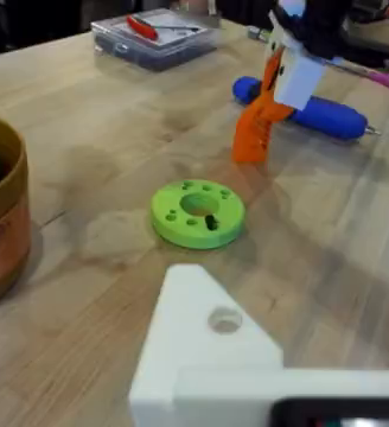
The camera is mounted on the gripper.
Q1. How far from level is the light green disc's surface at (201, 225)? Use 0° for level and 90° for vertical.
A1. 2 degrees.

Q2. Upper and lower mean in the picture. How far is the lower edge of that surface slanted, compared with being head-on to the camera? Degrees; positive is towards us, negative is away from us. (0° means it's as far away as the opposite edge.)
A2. 48

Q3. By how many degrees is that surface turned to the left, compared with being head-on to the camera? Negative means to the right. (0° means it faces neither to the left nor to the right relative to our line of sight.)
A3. -7

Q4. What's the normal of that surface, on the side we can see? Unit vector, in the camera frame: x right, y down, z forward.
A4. [0.07, -0.76, -0.65]

